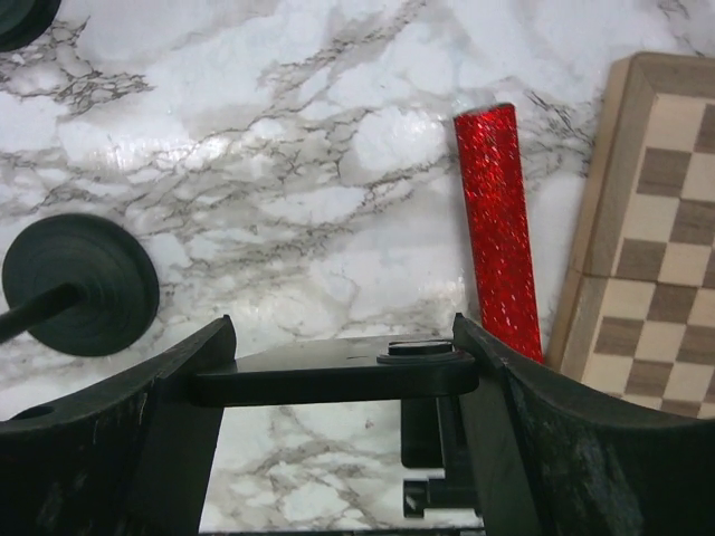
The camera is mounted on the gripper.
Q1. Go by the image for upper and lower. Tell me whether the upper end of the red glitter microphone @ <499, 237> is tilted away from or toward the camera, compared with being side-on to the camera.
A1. toward

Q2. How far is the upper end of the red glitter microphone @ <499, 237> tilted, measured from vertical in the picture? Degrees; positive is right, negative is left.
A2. -8

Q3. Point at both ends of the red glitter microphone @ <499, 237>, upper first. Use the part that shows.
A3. <481, 108> and <516, 364>

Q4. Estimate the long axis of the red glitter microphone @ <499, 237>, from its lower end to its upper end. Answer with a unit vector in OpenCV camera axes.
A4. (-0.20, -0.96, -0.19)

